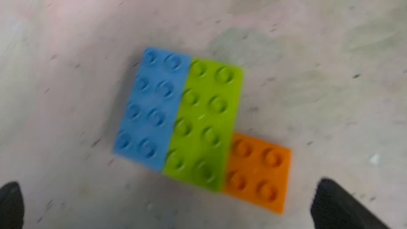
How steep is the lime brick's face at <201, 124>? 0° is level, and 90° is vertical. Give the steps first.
Normal (right, down, forward): [-0.15, -0.09, -0.98]
Up: [-0.17, -0.12, -0.98]
Result: 2 degrees
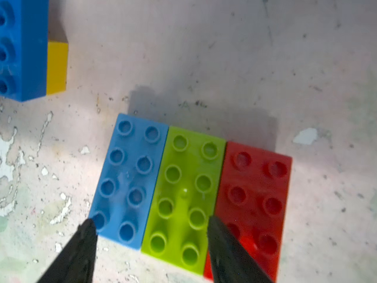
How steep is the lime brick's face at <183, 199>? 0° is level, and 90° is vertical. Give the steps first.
Normal (right, down, forward): [0.03, -0.05, -1.00]
Up: [-0.07, 0.37, -0.92]
Result: 26 degrees
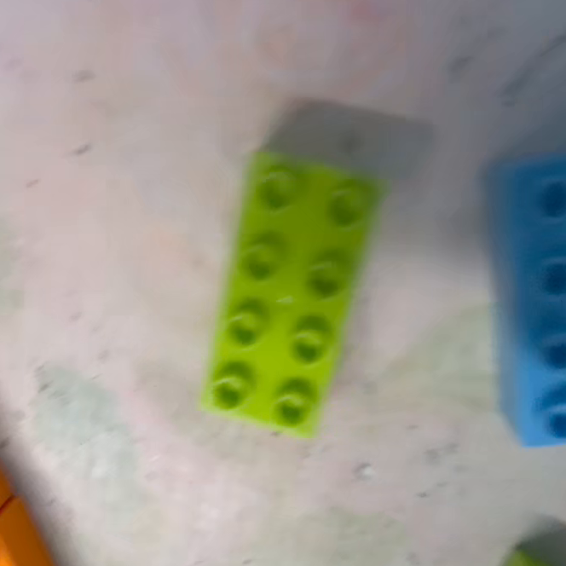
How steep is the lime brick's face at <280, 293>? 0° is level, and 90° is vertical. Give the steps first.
Normal (right, down, forward): [0.00, 0.20, -0.98]
Up: [-0.06, 0.20, -0.98]
Result: 4 degrees
